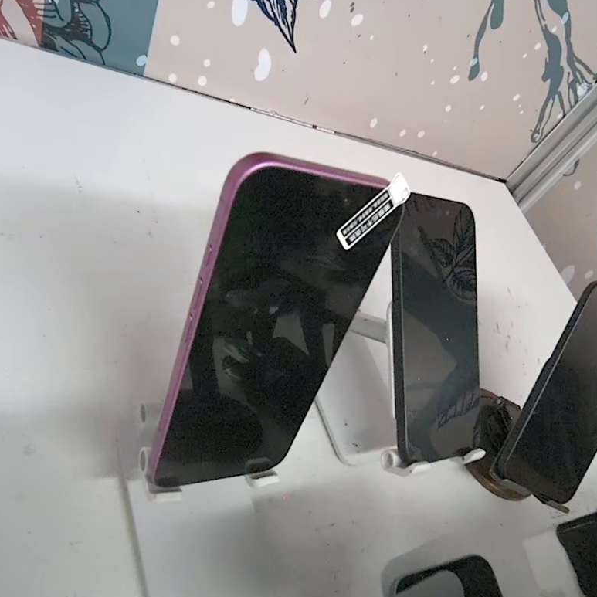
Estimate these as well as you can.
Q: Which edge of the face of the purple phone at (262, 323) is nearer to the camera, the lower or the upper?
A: The upper edge.
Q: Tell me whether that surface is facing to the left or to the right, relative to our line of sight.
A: To the right.
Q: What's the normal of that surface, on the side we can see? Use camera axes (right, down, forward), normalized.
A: (0.45, 0.58, -0.68)
